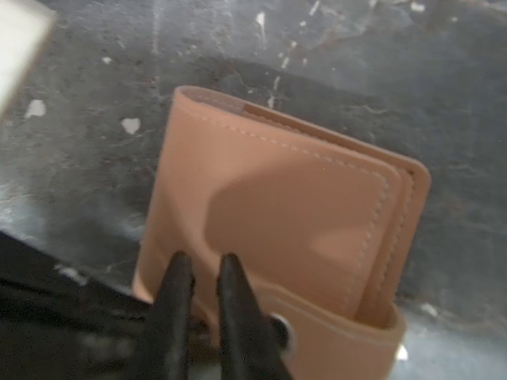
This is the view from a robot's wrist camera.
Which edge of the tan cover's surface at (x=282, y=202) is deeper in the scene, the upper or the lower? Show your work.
Normal (right, down, forward): [-0.23, 0.36, -0.90]
Result: The lower edge
